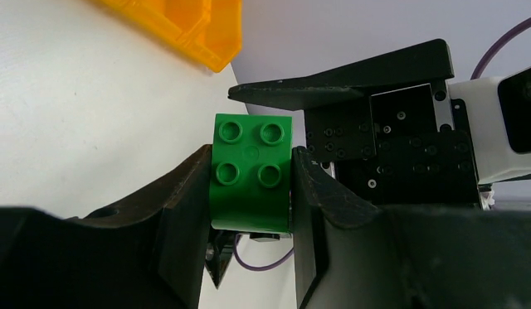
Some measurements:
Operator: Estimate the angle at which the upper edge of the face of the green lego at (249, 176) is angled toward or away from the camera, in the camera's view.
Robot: away by 4 degrees
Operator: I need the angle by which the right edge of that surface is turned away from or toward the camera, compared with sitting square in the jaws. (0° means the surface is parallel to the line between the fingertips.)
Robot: toward by 2 degrees
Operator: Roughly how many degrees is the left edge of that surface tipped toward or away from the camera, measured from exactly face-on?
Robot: away by 4 degrees
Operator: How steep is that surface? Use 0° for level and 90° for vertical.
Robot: 68 degrees
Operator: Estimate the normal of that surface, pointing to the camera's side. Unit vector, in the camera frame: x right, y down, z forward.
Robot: [-0.02, -0.14, -0.99]
